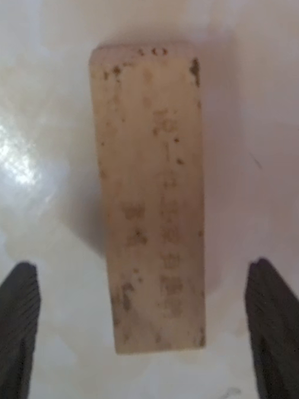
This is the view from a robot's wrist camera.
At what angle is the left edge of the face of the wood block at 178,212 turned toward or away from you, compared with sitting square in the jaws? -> Toward by 2 degrees.
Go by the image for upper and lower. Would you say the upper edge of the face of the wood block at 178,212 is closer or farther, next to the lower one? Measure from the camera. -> Closer.
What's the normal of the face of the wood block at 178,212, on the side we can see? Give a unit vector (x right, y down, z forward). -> x=0.06, y=0.55, z=-0.83
